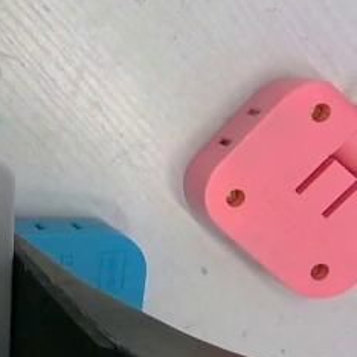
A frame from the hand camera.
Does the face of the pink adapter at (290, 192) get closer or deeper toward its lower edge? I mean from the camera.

deeper

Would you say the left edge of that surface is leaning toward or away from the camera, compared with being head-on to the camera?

toward the camera

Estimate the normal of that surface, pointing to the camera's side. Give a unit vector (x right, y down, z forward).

(0.39, 0.23, -0.89)

